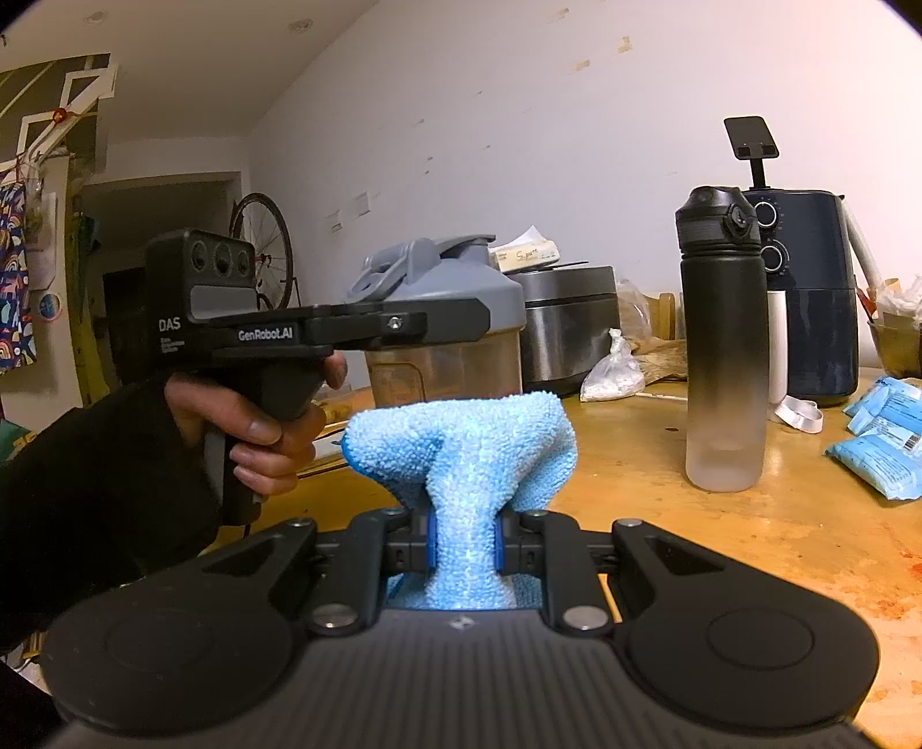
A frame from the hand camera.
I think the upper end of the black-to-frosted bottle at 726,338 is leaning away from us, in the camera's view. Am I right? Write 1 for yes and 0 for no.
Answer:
0
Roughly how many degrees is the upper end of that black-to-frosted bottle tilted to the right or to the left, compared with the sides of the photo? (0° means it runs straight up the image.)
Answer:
left by 1°
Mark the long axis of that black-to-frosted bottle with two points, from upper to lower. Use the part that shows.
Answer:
712,185 and 717,491
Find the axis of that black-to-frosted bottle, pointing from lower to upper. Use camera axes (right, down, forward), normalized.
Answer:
x=-0.13, y=-0.97, z=-0.20
